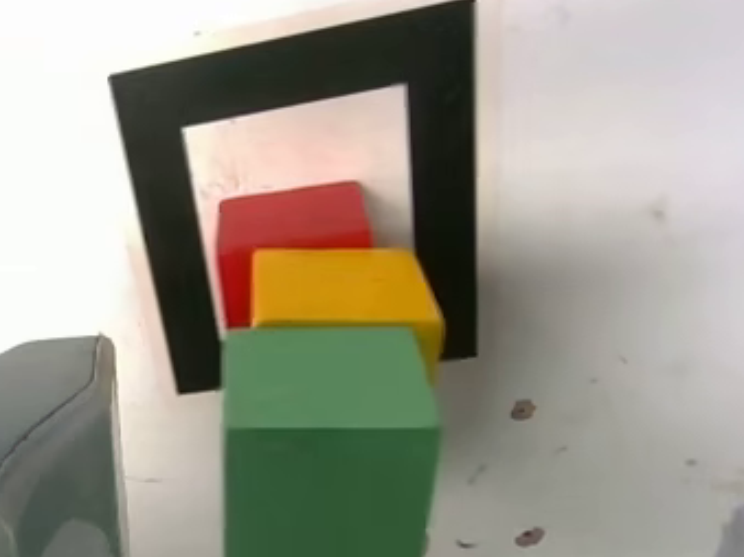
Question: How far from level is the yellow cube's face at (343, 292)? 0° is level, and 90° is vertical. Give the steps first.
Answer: Normal (right, down, forward): [0.07, -0.90, -0.44]
Up: [0.13, 0.41, -0.91]
Result: 88°.

